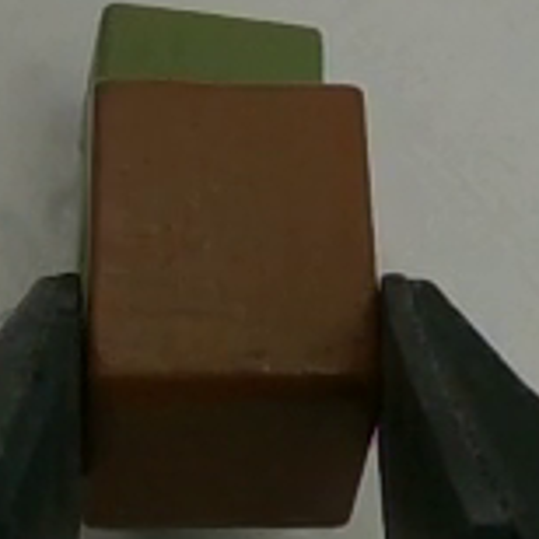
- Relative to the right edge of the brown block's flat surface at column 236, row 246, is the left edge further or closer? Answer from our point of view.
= closer
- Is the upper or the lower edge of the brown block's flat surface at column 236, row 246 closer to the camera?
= the lower edge
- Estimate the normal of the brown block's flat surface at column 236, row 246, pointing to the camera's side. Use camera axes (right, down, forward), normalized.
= x=0.17, y=-0.46, z=-0.87
